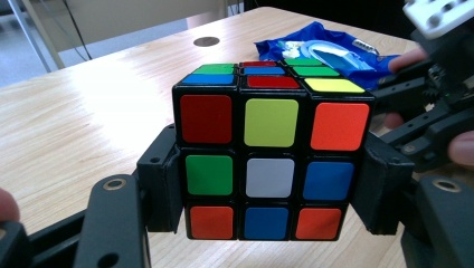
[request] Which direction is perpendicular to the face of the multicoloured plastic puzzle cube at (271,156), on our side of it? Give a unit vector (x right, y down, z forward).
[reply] (-0.04, 0.37, -0.93)
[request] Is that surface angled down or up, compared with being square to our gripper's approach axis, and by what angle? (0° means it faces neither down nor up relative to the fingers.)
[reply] 4 deg down
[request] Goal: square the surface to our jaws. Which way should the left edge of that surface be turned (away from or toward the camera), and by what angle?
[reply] turn it 2 deg toward the camera
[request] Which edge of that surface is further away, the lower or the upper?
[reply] lower
